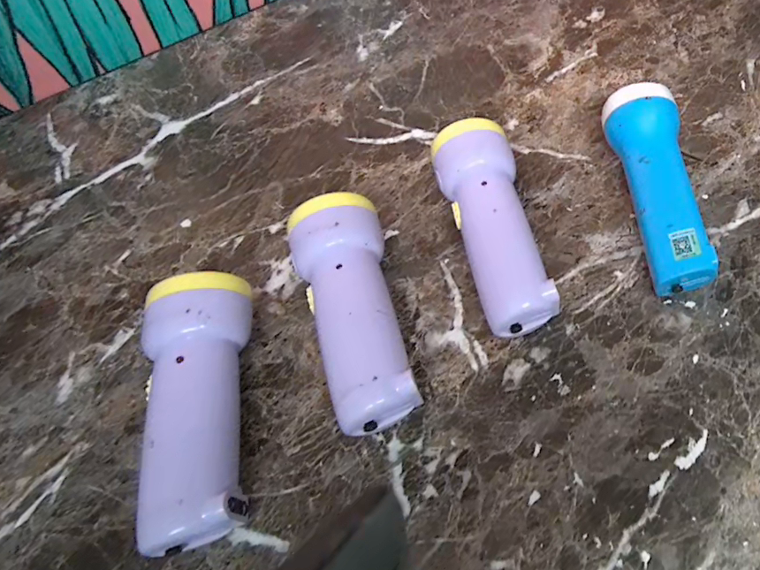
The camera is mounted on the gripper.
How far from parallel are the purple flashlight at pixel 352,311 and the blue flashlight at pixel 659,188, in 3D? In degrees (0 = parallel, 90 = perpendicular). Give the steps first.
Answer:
Ends: upper 324,194; lower 382,429
Axis, lower to upper (right, down, forward): (-0.25, -0.84, 0.49)
Other ends: upper 628,85; lower 689,291
Other axis, lower to upper: (-0.10, -0.92, 0.38)
Result: 11°.
